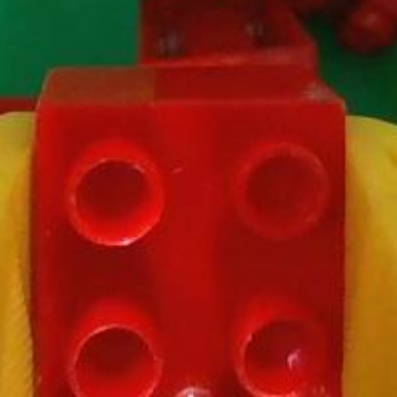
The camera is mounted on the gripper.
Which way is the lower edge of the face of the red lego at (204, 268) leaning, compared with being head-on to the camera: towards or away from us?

Away from us.

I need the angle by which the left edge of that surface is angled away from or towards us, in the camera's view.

Towards us by 2°.

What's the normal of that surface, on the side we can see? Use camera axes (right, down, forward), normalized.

x=0.03, y=0.31, z=-0.95

